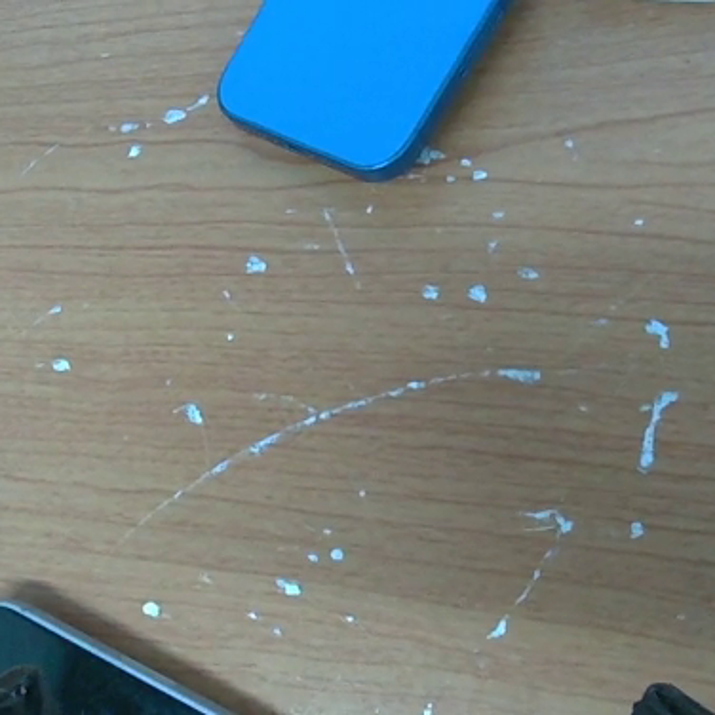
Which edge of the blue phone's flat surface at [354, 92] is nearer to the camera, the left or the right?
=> the right edge
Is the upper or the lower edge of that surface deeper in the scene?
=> the upper edge
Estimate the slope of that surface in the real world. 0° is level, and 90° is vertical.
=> 10°
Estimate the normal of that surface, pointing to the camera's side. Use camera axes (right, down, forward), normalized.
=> (-0.40, -0.28, -0.87)
